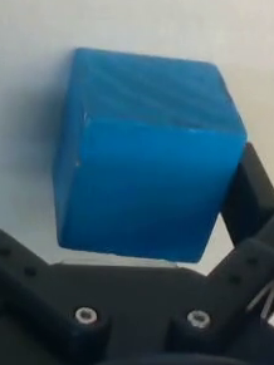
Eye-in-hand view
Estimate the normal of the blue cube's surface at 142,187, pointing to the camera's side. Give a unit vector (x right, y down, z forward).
(0.12, 0.53, -0.84)
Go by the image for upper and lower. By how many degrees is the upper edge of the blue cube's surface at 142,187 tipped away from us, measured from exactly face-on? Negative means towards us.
-32
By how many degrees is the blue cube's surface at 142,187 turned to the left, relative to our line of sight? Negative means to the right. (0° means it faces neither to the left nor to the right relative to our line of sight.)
-9
